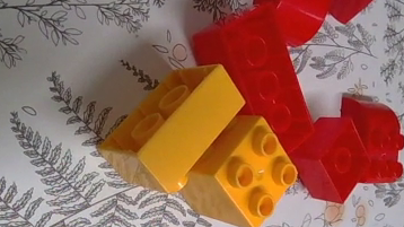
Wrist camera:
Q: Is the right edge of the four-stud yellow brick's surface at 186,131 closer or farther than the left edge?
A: farther
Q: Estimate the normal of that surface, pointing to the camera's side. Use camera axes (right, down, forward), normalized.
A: x=0.58, y=-0.01, z=-0.81
